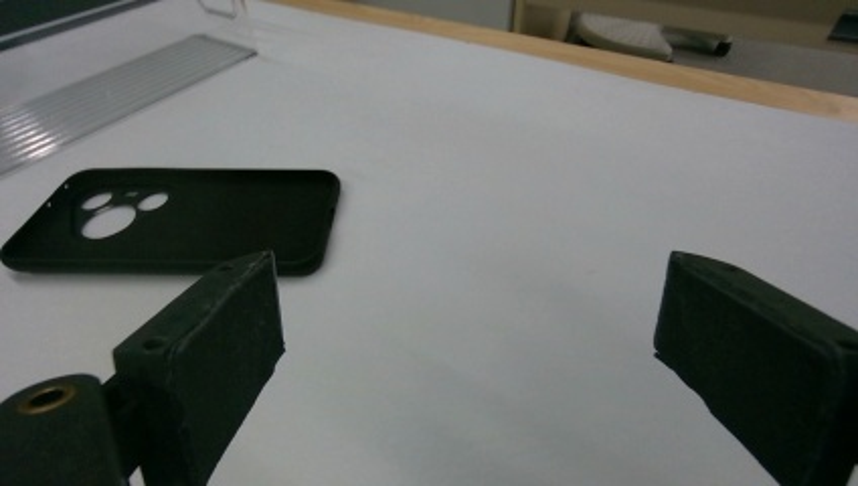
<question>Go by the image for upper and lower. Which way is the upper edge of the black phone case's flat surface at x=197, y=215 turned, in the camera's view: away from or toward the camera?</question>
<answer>Away from the camera.</answer>
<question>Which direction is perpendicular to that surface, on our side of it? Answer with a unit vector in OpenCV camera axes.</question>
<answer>(-0.02, -0.70, -0.71)</answer>
